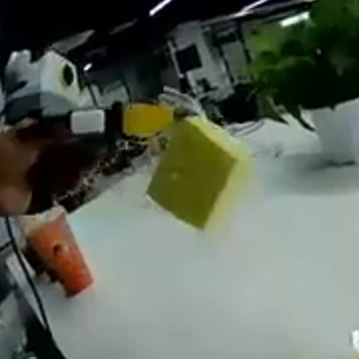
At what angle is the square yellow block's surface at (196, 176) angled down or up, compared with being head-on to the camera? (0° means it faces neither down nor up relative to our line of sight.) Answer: Down by 7°
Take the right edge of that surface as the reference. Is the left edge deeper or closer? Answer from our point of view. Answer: Deeper
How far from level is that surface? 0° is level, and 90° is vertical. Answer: 75°
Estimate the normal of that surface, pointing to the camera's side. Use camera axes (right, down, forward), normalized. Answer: (-0.51, 0.11, -0.85)
